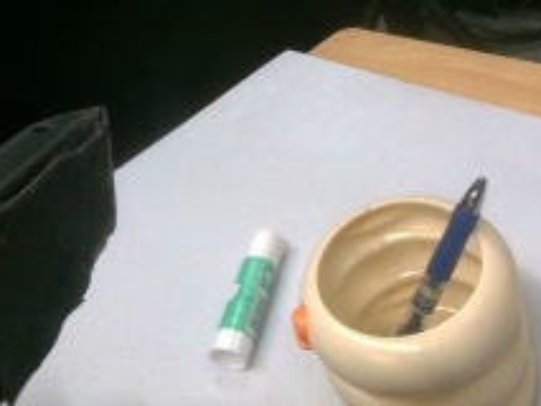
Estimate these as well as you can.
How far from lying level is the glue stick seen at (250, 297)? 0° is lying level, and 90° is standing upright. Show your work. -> Ends: upper (273, 233); lower (226, 367)
Axis, lower to upper (right, down, forward): [0.27, -0.71, 0.65]
Up: [-0.35, -0.70, -0.62]
Result: 0°.
